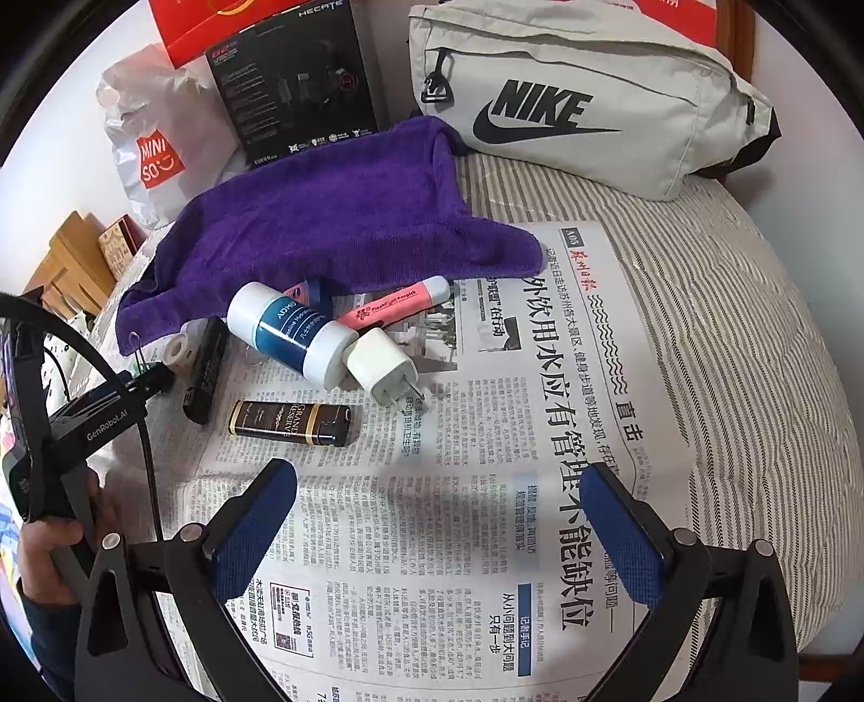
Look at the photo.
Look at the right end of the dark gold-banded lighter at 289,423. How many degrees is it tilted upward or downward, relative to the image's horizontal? downward by 4 degrees
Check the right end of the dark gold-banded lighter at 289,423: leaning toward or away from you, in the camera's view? toward me
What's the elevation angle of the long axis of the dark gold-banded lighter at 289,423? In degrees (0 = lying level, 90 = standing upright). 1 degree
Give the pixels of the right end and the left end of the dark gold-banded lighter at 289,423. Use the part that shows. 351,427 and 228,417
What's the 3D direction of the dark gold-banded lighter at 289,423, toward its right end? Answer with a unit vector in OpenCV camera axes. (0.99, -0.02, -0.15)
